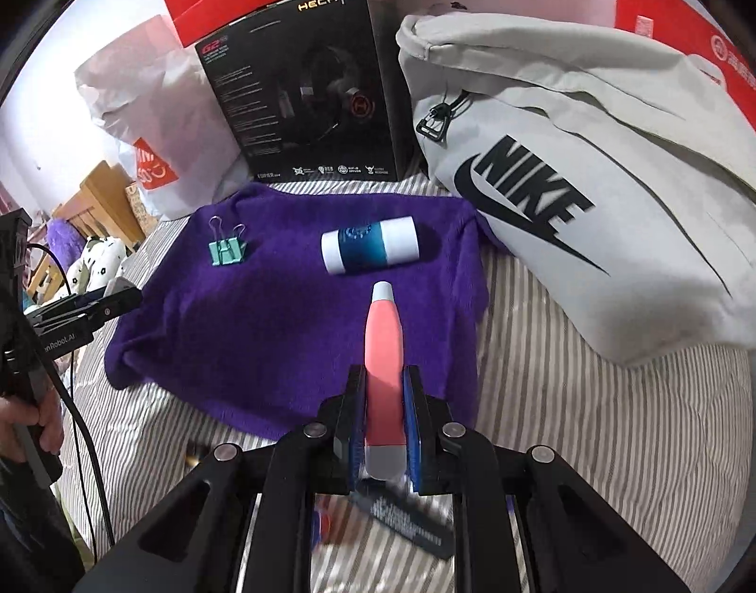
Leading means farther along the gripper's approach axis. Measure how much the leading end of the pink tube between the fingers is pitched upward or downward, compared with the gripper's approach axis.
42° up.
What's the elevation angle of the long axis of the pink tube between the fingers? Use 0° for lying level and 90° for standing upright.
1°.
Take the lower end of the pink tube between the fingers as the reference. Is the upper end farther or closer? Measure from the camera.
Farther.
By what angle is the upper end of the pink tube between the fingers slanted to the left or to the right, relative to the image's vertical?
2° left.
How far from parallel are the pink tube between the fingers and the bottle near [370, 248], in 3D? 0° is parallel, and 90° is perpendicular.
85°.
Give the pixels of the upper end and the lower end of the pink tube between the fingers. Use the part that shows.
[381, 281] and [388, 481]
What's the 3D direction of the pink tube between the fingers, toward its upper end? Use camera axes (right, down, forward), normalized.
x=-0.02, y=-0.83, z=0.56
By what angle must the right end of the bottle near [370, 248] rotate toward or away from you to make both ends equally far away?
Turn it 5° away from me.
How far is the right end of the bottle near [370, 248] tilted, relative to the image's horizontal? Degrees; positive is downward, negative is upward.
-12
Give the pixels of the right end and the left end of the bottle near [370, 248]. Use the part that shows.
[419, 238] and [322, 259]
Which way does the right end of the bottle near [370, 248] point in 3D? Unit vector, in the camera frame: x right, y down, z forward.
x=0.98, y=-0.20, z=-0.09
